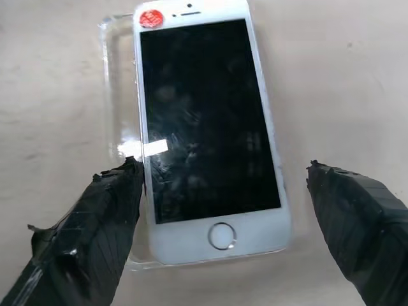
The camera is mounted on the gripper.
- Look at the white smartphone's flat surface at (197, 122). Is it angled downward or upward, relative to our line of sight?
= up
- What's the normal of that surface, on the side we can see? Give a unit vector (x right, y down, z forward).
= (0.02, -0.23, -0.97)
